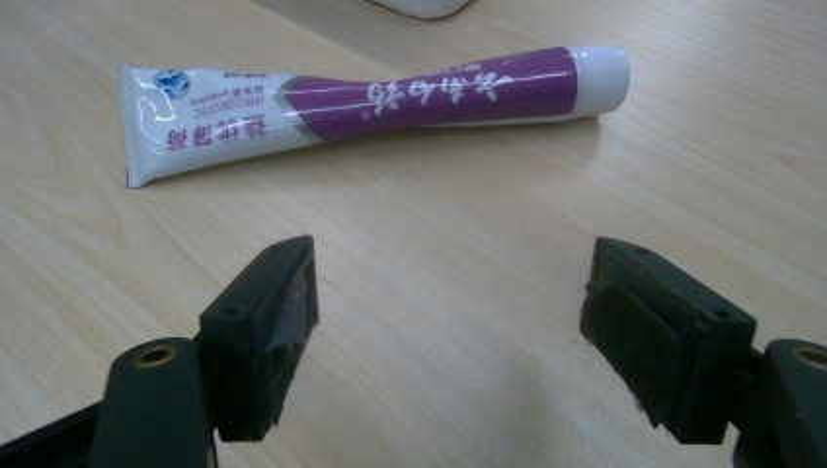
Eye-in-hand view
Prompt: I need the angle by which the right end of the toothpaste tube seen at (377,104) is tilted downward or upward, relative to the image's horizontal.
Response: up by 6°

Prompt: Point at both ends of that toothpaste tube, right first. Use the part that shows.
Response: (629,77) and (112,134)

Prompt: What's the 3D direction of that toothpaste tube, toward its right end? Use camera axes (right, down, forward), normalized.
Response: [0.99, -0.12, 0.03]

